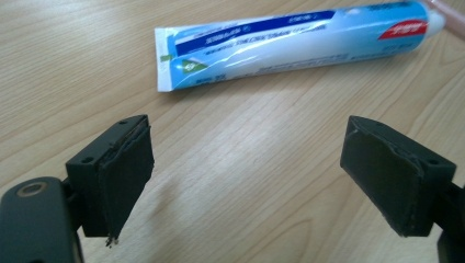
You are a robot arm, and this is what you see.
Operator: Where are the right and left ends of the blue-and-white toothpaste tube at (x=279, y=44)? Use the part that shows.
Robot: (x=444, y=19) and (x=151, y=63)
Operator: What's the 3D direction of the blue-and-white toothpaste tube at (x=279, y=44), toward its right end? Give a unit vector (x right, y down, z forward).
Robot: (0.98, -0.17, 0.07)
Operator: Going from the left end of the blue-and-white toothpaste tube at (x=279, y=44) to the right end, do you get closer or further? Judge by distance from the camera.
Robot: Further
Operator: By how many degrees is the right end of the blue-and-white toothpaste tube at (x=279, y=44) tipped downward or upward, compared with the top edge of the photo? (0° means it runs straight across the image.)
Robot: 8 degrees up
